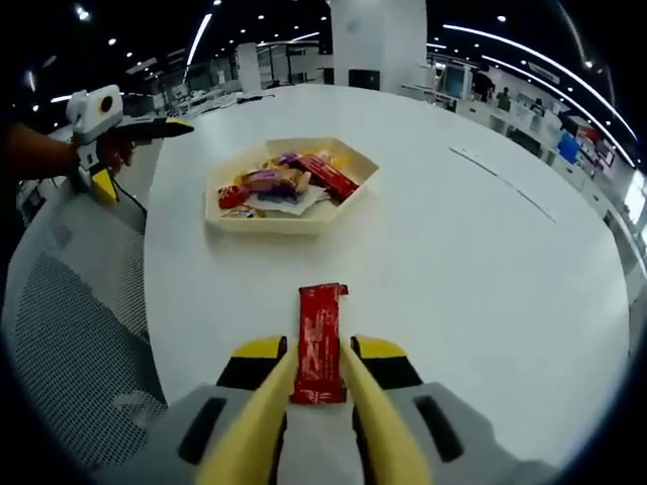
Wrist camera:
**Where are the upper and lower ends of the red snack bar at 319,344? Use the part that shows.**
320,283 and 318,404

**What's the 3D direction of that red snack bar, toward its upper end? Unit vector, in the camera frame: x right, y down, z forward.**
[0.00, -0.82, 0.58]

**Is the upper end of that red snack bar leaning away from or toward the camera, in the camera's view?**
Away

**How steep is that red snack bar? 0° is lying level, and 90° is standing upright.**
7 degrees

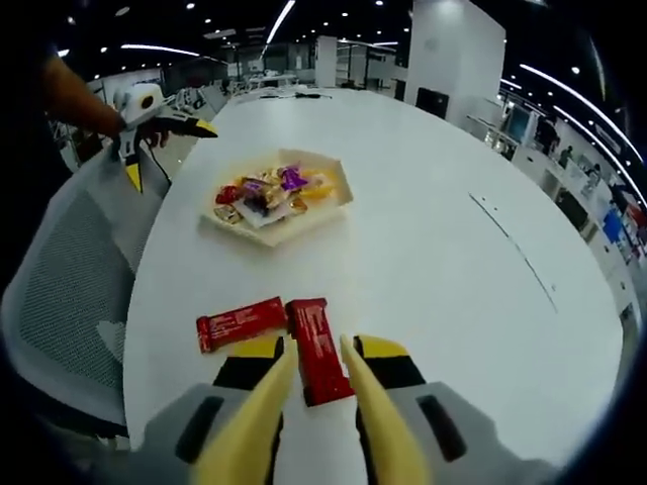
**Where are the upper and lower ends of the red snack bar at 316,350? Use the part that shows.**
303,298 and 329,402

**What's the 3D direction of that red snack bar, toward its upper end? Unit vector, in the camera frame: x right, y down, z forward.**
[-0.25, -0.73, 0.64]

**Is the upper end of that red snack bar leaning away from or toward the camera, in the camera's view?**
Away

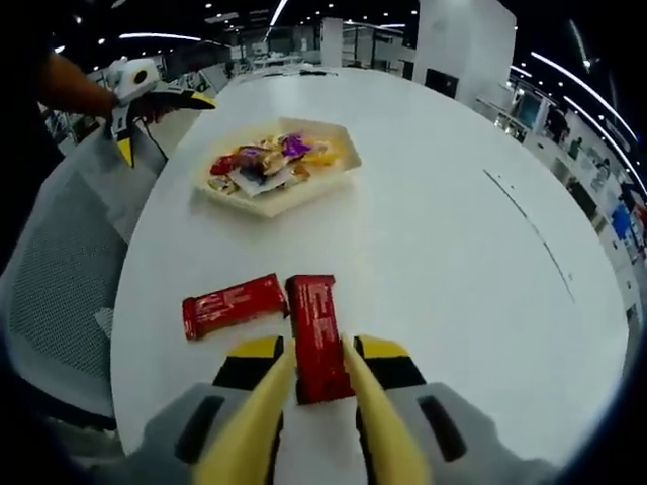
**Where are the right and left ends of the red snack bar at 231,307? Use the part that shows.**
281,290 and 180,322

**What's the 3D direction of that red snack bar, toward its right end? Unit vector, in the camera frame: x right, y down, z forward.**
[0.92, -0.31, 0.22]

